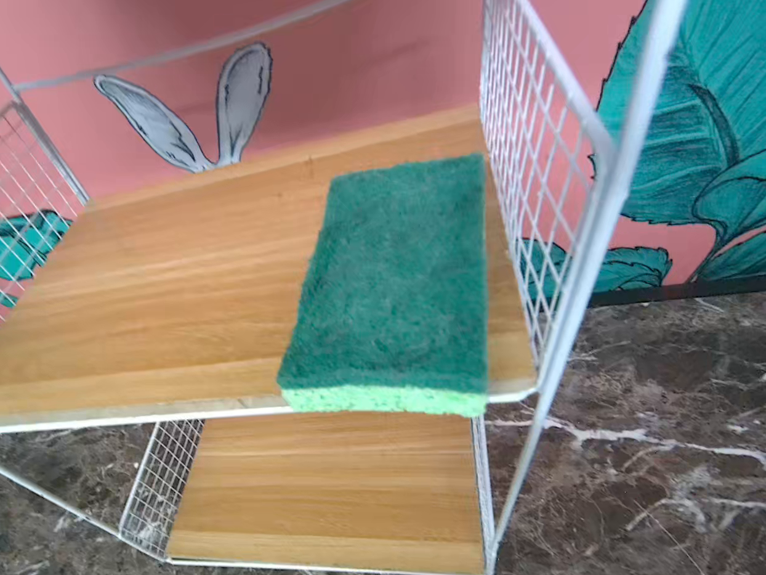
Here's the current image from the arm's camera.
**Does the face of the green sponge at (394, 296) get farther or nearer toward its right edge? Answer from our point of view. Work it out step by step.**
Normal (right, down, forward): x=-0.18, y=-0.73, z=-0.65
Result: Nearer

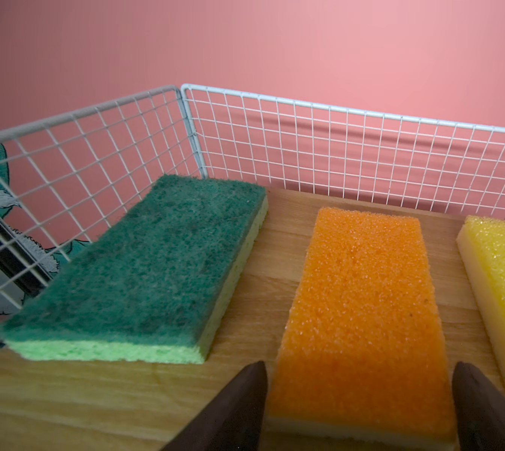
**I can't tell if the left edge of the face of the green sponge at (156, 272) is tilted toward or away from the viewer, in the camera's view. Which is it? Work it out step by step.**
Normal (right, down, forward): x=-0.12, y=-0.78, z=-0.61
Result: Away

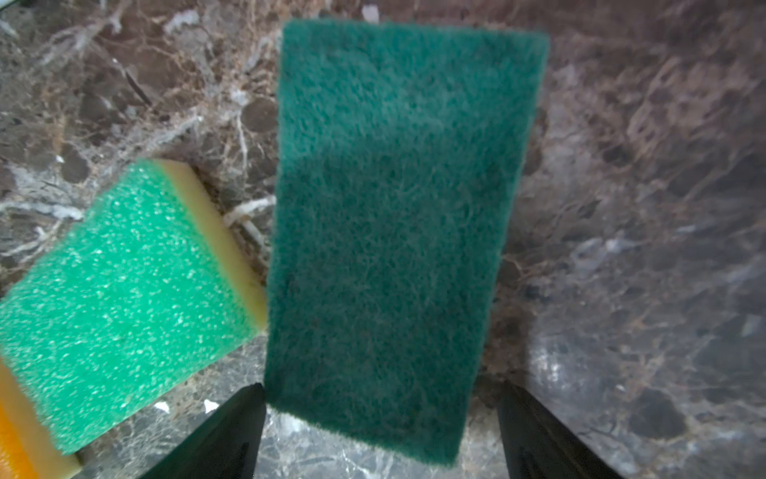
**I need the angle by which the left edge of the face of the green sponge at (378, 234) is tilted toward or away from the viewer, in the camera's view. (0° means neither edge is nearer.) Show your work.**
Normal (right, down, forward): x=-0.18, y=0.12, z=-0.98
Result: 12° away

